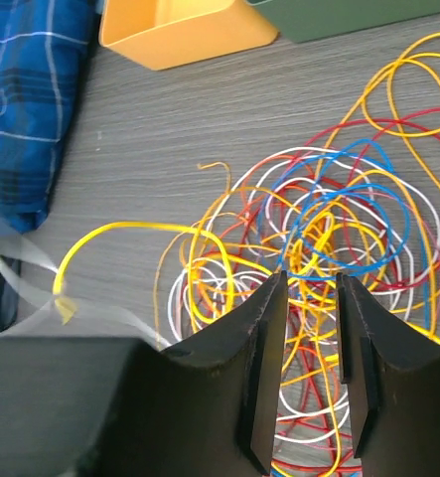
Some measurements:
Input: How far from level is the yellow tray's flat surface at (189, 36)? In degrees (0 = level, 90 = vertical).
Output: 88 degrees
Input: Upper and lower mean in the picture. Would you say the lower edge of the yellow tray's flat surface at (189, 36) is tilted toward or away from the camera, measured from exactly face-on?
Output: away
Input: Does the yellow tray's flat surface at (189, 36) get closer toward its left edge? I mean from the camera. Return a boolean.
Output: false
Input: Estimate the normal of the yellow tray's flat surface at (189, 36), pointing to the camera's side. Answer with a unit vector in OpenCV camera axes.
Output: x=-0.08, y=1.00, z=-0.01
